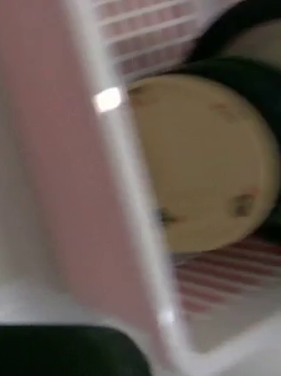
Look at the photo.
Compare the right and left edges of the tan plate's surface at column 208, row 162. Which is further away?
left
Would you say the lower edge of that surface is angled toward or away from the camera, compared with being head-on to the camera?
away
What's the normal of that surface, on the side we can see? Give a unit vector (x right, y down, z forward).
[-0.57, 0.29, -0.77]
